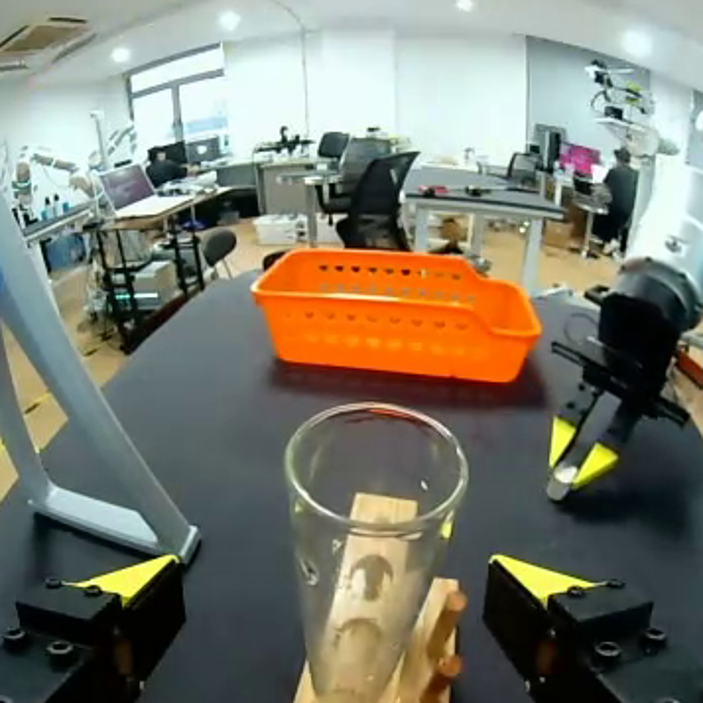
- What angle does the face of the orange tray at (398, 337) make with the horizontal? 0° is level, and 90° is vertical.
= 80°
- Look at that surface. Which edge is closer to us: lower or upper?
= upper
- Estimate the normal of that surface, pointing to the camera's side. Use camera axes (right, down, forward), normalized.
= x=-0.18, y=0.63, z=-0.76
